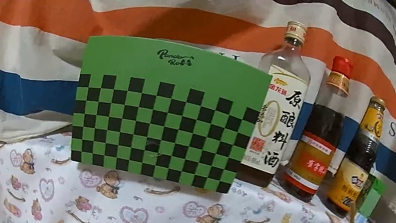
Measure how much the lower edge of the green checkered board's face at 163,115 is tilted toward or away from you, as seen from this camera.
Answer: away by 7 deg
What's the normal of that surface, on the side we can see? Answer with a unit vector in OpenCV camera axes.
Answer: x=0.07, y=0.10, z=-0.99
